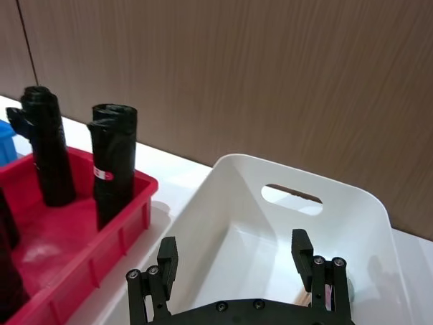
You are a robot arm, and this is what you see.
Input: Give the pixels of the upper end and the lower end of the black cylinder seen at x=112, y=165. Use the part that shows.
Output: x=115, y=104 and x=110, y=228
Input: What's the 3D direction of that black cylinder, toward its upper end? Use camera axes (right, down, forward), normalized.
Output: x=0.18, y=-0.88, z=-0.44
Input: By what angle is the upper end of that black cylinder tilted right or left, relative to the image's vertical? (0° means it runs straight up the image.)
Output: 2 deg right
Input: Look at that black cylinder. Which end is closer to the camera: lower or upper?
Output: upper
